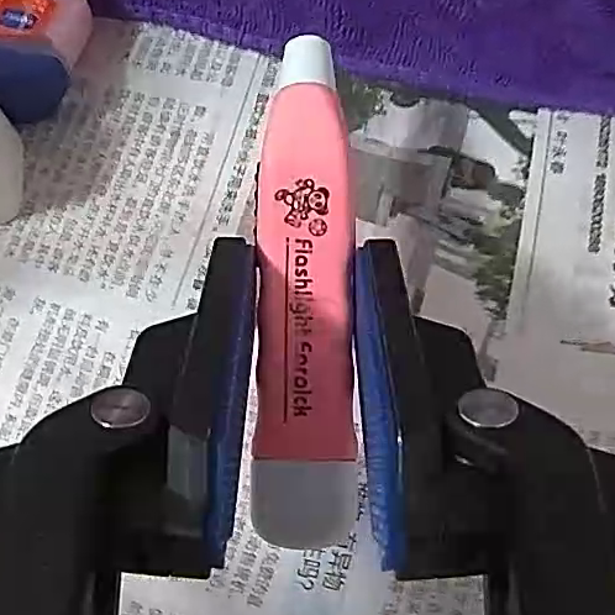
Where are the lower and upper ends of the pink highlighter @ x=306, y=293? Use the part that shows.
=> x=306, y=548 and x=306, y=36
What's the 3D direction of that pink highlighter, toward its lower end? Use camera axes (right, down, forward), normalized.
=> x=0.00, y=0.96, z=-0.29
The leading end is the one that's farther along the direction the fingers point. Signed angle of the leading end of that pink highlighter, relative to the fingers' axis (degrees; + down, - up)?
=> -40
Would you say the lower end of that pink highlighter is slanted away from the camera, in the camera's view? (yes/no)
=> no
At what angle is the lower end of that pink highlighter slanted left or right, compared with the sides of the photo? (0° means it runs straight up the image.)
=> 0°
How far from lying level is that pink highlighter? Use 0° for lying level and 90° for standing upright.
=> 1°
